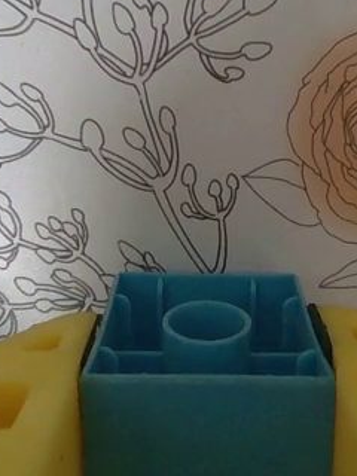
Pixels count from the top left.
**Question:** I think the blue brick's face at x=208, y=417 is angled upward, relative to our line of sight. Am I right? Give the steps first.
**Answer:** Normal (right, down, forward): [-0.07, 0.36, -0.93]
Result: No.

